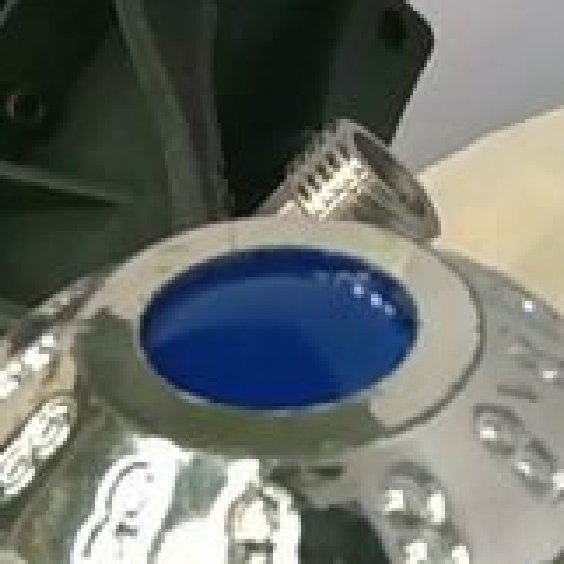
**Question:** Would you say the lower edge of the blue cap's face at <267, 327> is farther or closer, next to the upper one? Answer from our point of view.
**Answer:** Closer

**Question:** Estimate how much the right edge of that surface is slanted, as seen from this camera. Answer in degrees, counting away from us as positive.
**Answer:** -5

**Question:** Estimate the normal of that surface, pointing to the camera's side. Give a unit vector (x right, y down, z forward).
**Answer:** [-0.04, -0.88, -0.47]

